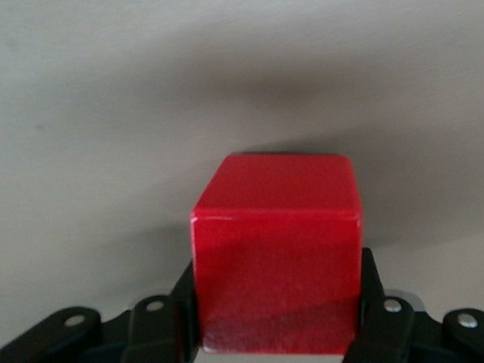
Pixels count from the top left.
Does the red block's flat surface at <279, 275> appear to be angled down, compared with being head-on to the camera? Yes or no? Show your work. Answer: Normal (right, down, forward): [-0.15, 0.36, -0.92]
Result: yes
